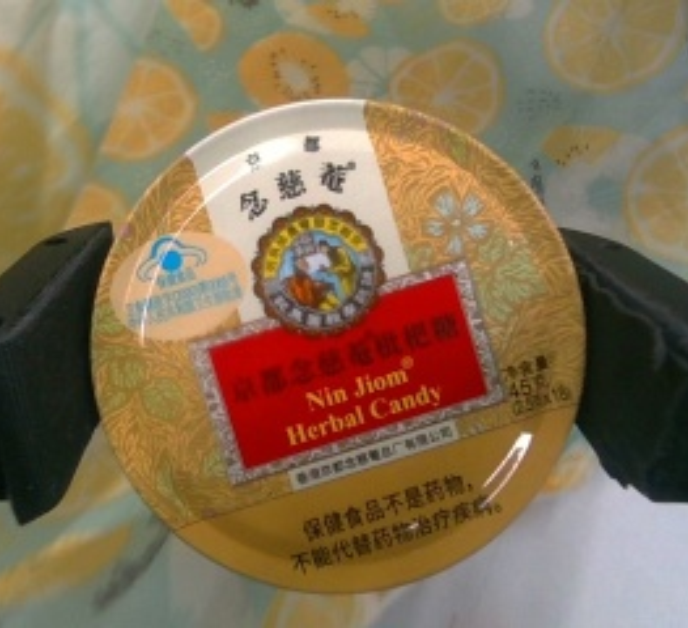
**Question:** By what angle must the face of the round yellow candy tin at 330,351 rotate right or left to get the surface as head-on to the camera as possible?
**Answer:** turn it left by 7°

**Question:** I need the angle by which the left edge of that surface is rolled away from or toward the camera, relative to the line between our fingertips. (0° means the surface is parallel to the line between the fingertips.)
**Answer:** toward by 3°

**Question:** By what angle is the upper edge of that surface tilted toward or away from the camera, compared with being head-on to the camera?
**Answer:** toward by 5°

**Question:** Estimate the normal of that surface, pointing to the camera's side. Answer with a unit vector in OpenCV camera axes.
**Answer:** x=0.15, y=0.02, z=-0.99

